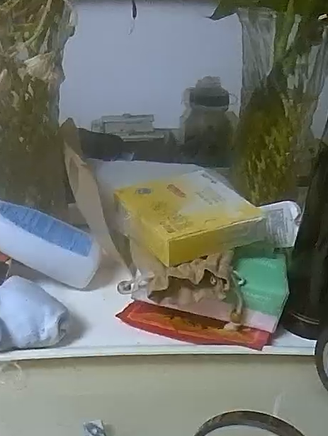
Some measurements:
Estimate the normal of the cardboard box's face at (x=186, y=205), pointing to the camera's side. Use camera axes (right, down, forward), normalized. x=0.00, y=-0.87, z=-0.50
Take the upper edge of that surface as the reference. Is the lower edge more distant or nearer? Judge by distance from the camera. nearer
